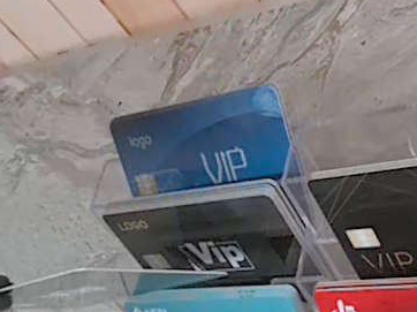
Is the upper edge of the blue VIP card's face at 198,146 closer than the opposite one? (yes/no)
yes
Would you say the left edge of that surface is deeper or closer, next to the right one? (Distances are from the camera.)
deeper
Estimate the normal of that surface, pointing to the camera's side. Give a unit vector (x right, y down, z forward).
[-0.60, 0.31, -0.74]
